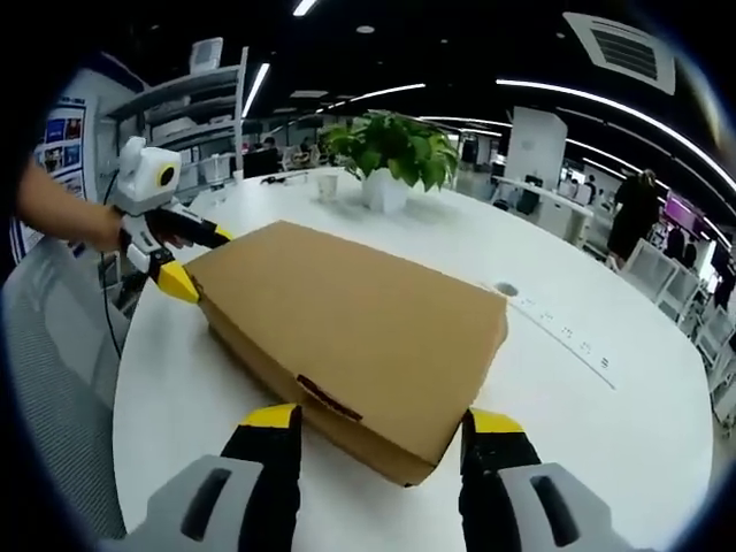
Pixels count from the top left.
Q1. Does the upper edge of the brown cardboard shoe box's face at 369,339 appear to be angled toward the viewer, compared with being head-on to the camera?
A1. nope

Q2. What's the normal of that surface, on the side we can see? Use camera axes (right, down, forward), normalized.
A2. x=0.00, y=-0.85, z=-0.53

